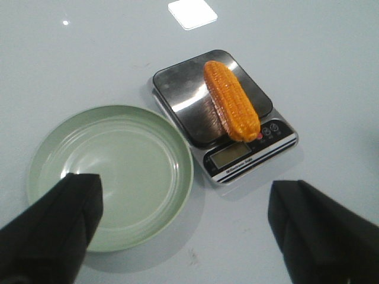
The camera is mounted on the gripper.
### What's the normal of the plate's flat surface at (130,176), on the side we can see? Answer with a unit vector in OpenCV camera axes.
(0.09, -0.50, -0.86)

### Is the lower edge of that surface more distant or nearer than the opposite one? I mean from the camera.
Nearer.

